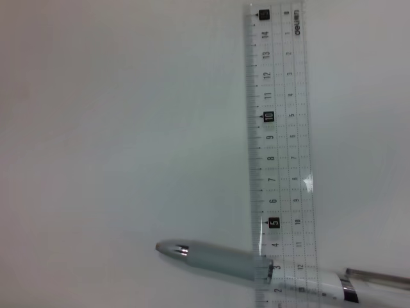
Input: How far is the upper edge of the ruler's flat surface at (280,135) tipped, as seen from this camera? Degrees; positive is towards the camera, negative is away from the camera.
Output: -4
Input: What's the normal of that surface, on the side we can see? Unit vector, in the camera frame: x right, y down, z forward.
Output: (-0.08, -0.02, -1.00)
